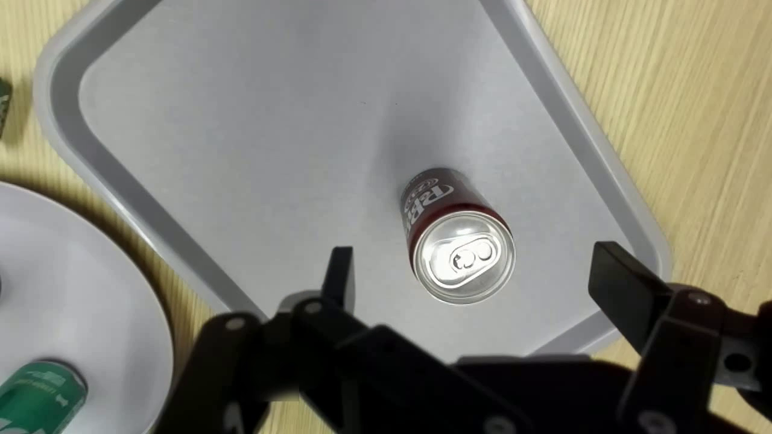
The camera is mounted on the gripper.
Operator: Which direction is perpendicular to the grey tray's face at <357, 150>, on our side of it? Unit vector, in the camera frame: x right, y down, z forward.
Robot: (0.02, 0.29, -0.96)
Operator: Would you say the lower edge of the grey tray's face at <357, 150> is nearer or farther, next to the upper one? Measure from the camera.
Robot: farther
